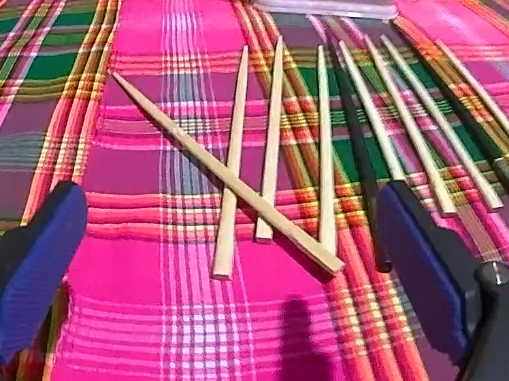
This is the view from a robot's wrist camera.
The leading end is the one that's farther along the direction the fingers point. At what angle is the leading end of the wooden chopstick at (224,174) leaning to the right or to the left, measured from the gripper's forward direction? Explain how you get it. Ends: left (111,72); right (340,270)
Axis, right to left (right, down, forward): [-0.67, -0.56, 0.49]
Fingers: [-0.07, -0.52, 0.85]
Result: 40 degrees left
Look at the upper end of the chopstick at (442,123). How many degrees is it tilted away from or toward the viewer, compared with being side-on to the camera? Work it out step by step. Ends: upper (381,38); lower (497,210)
Axis, lower to upper (right, down, forward): [-0.09, -0.74, 0.67]
Result: 44 degrees away
